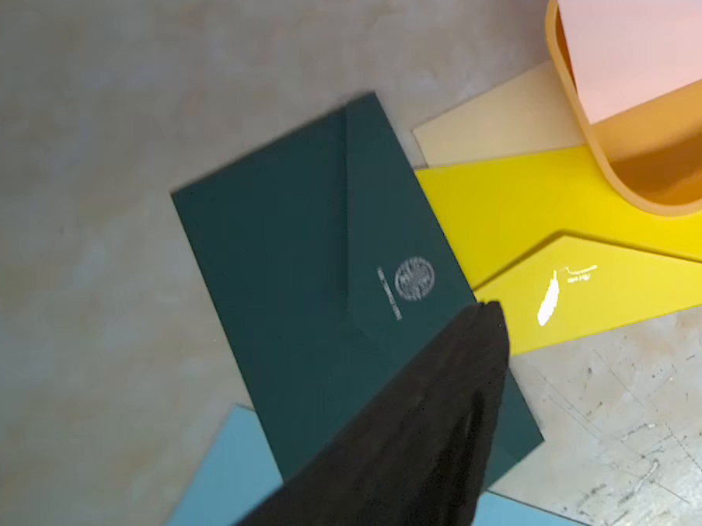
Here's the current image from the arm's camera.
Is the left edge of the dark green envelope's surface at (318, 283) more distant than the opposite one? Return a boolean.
True
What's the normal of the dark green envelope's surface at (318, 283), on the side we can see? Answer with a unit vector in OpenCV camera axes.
(-0.25, -0.02, -0.97)
